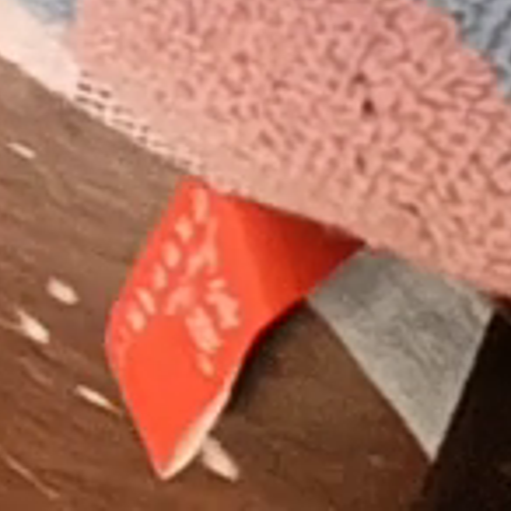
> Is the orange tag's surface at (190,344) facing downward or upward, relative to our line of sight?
Down.
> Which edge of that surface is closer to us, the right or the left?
Right.
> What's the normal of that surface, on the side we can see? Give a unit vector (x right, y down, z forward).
x=-0.71, y=0.33, z=-0.62
